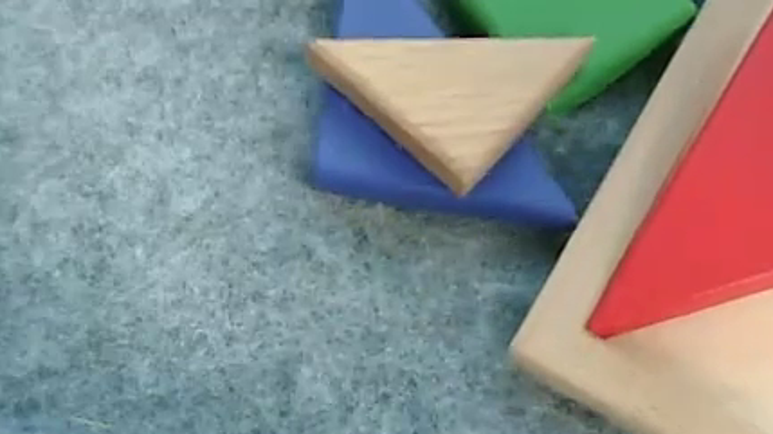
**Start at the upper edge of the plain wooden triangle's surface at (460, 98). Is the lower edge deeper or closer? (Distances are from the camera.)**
closer

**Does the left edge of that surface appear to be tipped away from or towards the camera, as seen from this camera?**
towards

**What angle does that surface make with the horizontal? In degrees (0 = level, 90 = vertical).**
7 degrees

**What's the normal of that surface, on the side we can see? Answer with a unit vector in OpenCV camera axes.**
[0.13, -0.36, -0.92]

